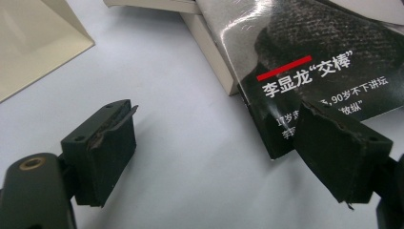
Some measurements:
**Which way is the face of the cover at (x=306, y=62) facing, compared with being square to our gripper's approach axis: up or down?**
Up

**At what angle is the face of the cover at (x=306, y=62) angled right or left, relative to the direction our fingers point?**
3° left

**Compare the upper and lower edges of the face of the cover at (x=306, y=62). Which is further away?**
Upper

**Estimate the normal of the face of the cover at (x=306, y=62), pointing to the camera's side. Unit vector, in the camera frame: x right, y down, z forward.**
(-0.04, -0.21, -0.98)

